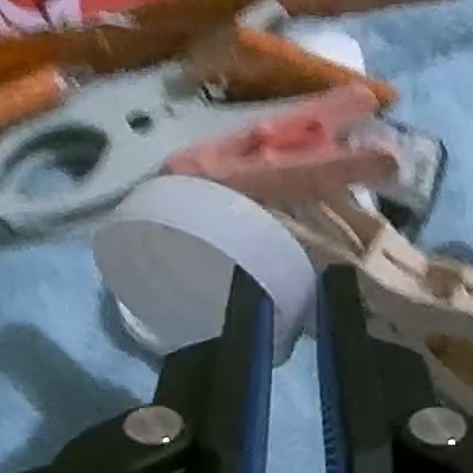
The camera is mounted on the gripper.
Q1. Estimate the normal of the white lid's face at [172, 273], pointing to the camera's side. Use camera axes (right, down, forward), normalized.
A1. x=-0.44, y=0.57, z=-0.70

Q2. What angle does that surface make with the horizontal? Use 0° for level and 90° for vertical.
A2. 76 degrees

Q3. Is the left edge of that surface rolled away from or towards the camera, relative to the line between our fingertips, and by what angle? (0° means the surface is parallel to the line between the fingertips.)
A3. Away by 23 degrees

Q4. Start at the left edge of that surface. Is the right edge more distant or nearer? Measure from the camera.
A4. Nearer

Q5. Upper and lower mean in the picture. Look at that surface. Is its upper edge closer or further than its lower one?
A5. Closer

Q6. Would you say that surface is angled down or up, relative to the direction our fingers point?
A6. Down

